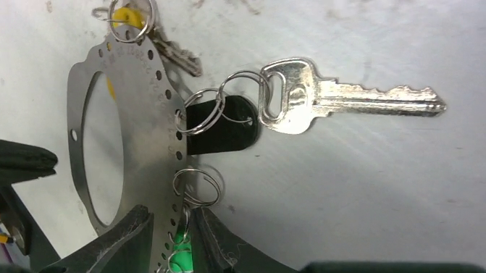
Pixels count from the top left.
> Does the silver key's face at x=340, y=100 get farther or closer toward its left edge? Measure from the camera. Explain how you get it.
Normal (right, down, forward): x=-0.53, y=0.22, z=-0.82
Result: Farther.
